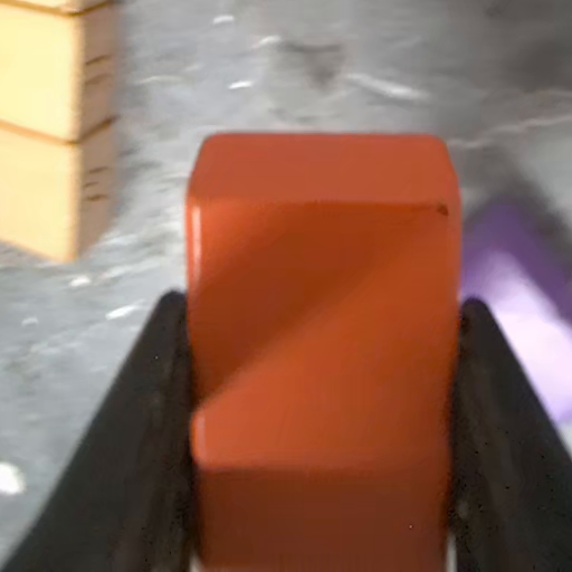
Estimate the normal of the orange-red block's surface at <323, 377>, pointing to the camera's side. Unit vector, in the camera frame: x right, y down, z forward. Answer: [-0.06, 0.52, -0.85]
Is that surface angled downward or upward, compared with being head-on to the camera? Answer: down
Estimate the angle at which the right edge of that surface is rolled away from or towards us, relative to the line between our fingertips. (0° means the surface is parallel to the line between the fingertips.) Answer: 1° towards
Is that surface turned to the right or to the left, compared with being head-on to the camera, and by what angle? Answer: 1° left
